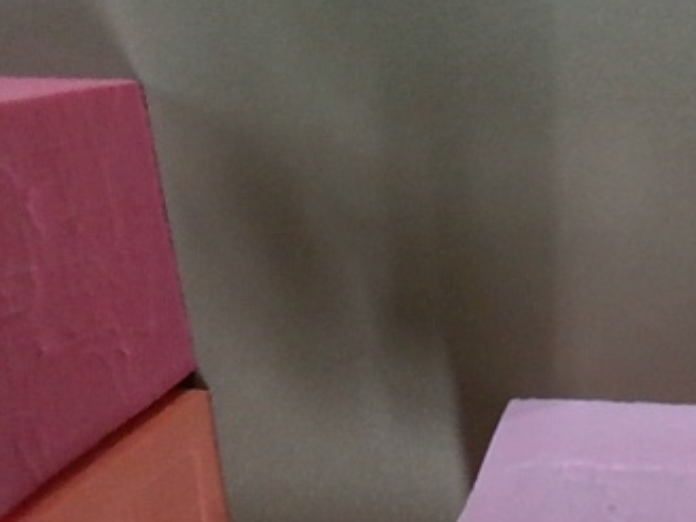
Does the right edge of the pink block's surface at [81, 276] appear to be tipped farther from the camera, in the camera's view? yes
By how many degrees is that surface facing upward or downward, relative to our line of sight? down by 1°
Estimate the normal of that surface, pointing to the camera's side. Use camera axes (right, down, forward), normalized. (0.92, 0.01, -0.40)
